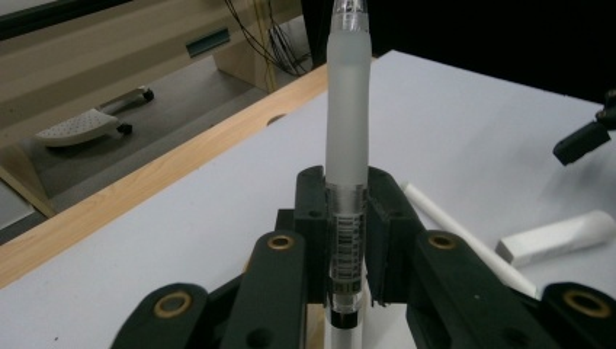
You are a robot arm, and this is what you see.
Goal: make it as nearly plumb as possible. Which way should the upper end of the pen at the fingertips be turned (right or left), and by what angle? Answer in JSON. {"turn": "left", "degrees": 5}
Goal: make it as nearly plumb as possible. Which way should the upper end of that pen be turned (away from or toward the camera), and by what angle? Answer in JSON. {"turn": "toward", "degrees": 37}
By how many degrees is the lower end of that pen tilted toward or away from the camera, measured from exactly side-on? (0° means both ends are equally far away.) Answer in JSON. {"direction": "away", "degrees": 7}
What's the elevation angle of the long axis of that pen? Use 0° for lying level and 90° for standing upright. 53°
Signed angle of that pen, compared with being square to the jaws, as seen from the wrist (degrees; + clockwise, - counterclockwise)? -1
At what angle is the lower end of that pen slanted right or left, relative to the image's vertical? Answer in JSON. {"direction": "none", "degrees": 0}
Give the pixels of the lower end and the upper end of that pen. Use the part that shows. (345, 329) and (347, 0)
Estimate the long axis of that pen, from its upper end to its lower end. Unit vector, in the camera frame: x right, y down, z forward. [0.01, 0.99, 0.12]
